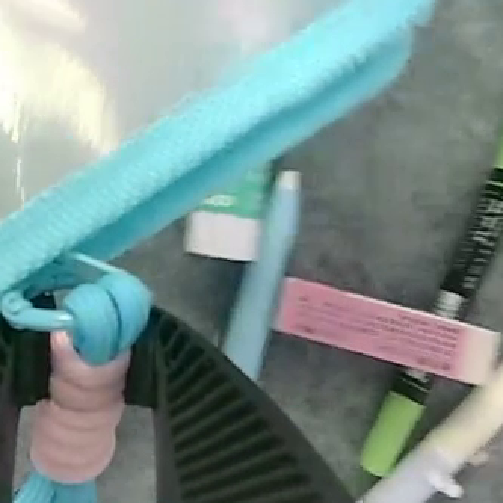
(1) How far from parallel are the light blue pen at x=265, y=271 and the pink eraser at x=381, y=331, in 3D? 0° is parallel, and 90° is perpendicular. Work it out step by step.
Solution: Ends: upper x=294, y=171; lower x=236, y=373
Axis, lower to upper (right, down, forward): (0.27, -0.96, 0.03)
Other ends: right x=495, y=363; left x=280, y=301
Other axis, left to right: (0.96, 0.27, 0.12)
Result: 90°
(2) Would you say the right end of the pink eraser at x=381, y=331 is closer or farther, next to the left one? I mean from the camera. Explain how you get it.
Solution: Ends: right x=495, y=363; left x=280, y=301
Axis, left to right (right, down, forward): (0.96, 0.27, 0.12)
Result: farther
